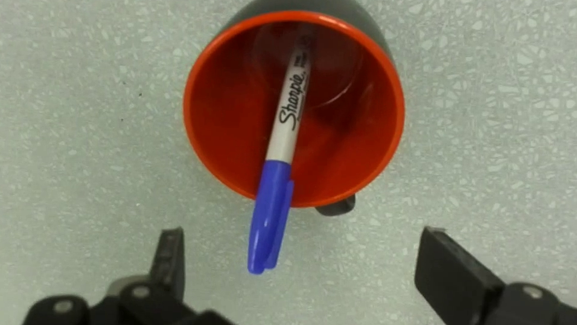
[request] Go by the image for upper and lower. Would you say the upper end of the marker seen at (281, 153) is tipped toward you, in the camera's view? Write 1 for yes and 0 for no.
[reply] 0
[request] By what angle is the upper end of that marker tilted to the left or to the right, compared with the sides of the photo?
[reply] 10 deg to the right
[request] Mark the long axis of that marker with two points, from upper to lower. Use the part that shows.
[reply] (305, 24) and (259, 274)
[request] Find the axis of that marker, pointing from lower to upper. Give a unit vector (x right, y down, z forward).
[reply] (0.16, -0.95, 0.28)
